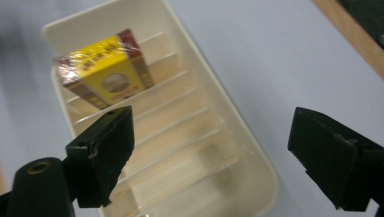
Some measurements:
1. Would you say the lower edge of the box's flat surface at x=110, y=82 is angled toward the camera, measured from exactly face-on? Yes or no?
no
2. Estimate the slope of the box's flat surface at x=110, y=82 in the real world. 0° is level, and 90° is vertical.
88°
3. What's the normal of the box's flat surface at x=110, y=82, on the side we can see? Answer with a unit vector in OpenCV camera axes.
[0.42, 0.87, -0.25]
